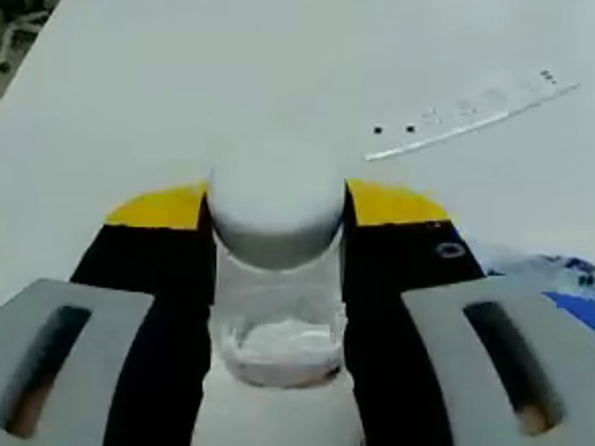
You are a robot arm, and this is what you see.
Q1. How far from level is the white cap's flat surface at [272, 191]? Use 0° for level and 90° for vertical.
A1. 4°

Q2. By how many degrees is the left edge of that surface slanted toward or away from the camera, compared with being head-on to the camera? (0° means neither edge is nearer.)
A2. Away by 7°

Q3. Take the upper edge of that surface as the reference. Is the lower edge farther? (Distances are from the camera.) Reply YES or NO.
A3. NO

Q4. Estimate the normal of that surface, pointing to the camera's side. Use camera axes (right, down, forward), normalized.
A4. x=-0.06, y=-0.50, z=-0.86

